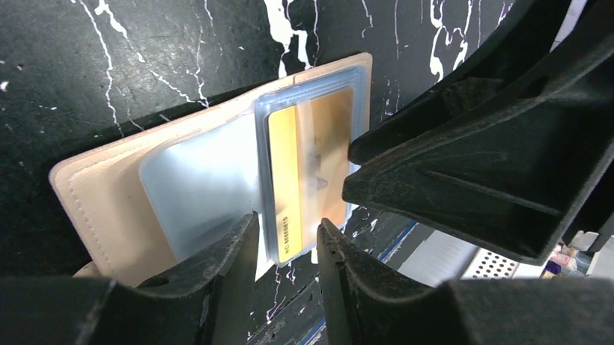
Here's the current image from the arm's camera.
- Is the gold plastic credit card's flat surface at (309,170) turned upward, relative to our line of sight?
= No.
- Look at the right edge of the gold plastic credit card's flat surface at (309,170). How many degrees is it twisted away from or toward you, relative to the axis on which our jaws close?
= Away by 37 deg.
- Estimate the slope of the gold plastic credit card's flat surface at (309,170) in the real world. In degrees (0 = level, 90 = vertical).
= 7 deg.
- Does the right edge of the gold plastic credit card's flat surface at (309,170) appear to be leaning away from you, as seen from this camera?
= Yes.
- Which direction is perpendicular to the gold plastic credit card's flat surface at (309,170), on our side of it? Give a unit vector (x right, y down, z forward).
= x=0.64, y=0.34, z=-0.69
